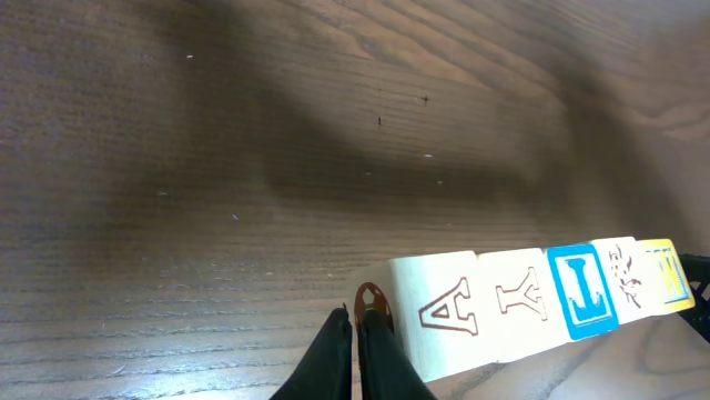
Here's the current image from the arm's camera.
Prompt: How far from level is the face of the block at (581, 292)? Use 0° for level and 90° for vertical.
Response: 10 deg

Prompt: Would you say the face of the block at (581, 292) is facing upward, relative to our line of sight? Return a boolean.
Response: true

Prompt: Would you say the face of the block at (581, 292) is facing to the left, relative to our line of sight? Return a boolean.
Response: false

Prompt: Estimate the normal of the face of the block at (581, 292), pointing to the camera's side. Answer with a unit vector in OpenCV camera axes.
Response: [0.42, -0.25, -0.87]

